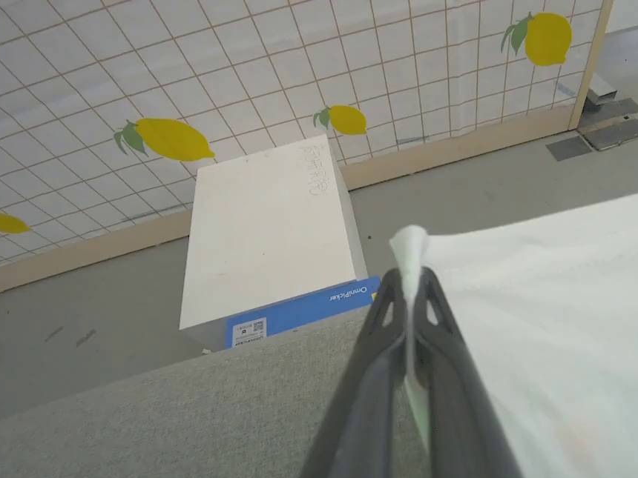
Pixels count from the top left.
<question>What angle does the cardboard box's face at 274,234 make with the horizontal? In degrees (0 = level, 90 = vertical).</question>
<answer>2 deg</answer>
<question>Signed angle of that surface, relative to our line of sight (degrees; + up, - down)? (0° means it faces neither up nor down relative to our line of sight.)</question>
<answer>37</answer>
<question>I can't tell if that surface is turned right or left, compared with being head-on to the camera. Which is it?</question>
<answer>left</answer>
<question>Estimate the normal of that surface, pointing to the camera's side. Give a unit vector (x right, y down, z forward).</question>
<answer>x=-0.30, y=-0.55, z=-0.78</answer>
